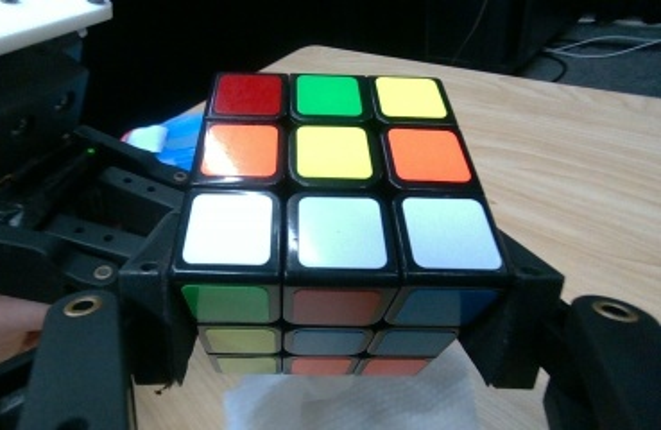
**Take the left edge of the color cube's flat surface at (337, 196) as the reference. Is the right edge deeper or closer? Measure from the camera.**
Deeper

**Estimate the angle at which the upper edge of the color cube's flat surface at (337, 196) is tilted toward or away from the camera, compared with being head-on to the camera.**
Away by 36 degrees

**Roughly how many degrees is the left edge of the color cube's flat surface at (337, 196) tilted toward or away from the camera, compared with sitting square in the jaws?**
Toward by 1 degree

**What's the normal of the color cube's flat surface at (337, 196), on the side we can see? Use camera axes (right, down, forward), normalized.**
x=0.13, y=-0.54, z=-0.83

